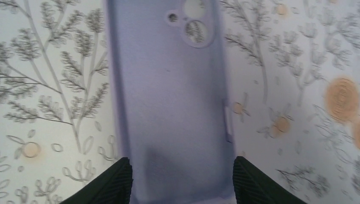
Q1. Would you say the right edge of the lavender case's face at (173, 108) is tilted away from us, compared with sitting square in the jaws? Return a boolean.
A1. true

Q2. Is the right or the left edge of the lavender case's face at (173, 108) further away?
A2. the right edge

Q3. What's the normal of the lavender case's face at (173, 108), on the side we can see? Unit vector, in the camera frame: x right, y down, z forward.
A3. [0.19, -0.01, -0.98]

